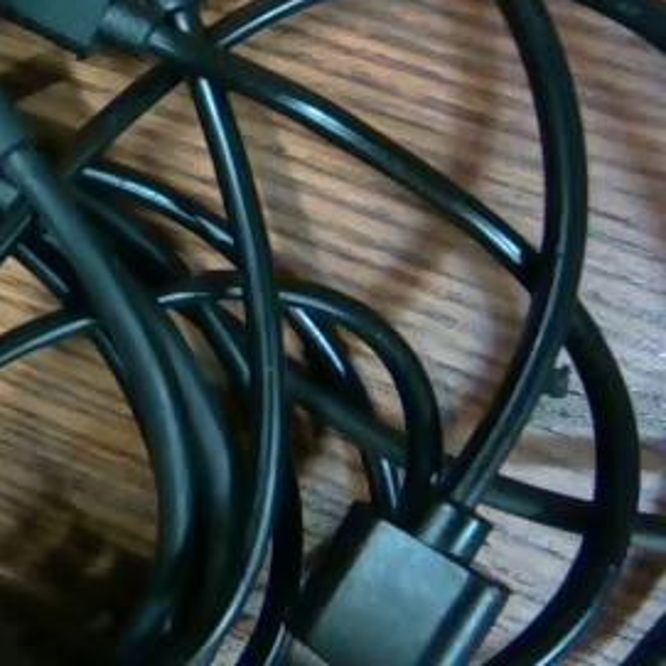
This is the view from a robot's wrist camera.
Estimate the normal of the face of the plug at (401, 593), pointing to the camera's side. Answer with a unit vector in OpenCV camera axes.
[0.04, 0.18, -0.98]
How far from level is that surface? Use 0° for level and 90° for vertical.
16°
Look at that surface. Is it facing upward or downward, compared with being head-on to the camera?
down
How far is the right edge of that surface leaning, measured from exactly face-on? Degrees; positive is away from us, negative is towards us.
4
